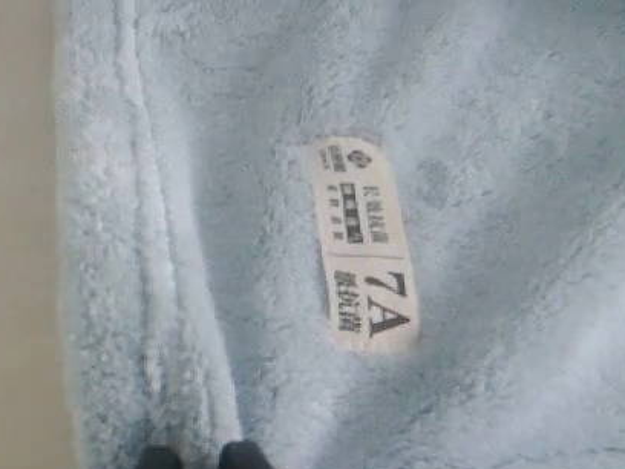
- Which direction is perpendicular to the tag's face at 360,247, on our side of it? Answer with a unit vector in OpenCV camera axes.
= (0.27, -0.49, -0.83)
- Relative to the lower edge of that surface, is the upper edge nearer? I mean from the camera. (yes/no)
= no
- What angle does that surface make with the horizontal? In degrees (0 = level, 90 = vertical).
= 12 degrees
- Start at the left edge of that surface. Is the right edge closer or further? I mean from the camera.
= further
